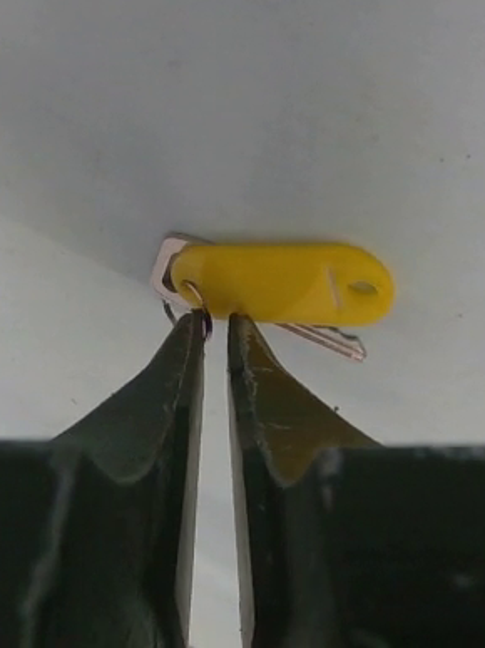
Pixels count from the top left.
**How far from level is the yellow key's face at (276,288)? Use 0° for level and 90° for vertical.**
4 degrees

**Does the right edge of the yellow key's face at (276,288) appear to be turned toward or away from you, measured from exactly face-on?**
Toward me

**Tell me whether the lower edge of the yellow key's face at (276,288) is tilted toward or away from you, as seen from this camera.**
Away from me

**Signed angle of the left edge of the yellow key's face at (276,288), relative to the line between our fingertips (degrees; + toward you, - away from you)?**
-19

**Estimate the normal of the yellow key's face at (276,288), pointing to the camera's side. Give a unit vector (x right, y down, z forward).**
x=-0.30, y=0.71, z=-0.64

